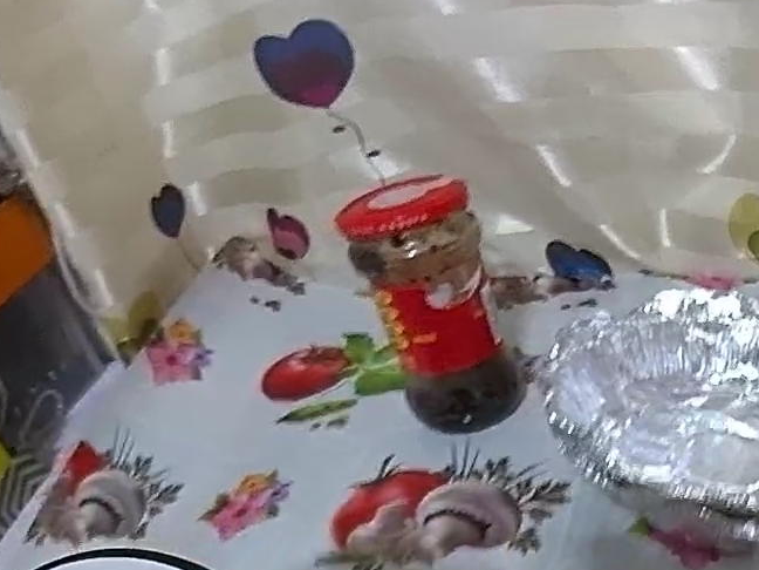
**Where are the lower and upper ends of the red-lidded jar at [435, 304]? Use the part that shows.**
[477, 430] and [390, 181]

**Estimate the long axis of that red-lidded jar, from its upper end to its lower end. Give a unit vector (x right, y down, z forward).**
x=0.33, y=0.87, z=0.36

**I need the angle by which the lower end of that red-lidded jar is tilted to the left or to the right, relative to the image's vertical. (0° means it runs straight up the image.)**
to the right by 19°

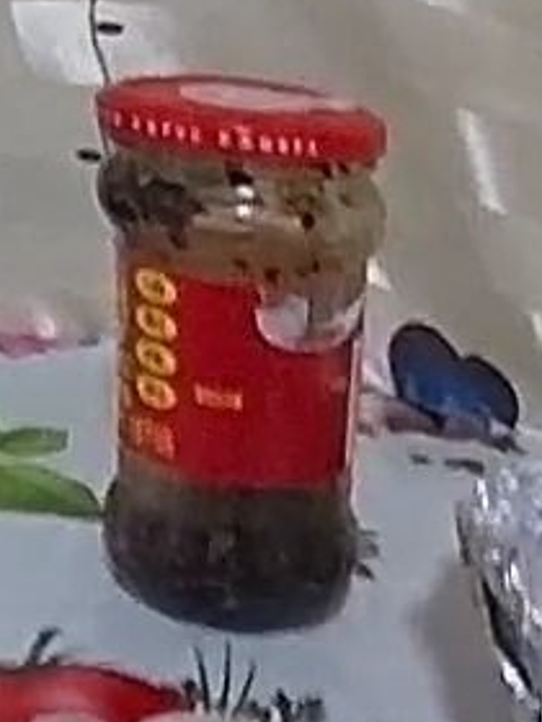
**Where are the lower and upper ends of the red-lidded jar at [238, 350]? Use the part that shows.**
[238, 629] and [224, 75]

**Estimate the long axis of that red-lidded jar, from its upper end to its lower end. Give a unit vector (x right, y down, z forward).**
x=-0.04, y=0.95, z=0.32

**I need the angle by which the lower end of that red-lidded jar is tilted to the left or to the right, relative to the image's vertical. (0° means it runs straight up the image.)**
to the right by 1°

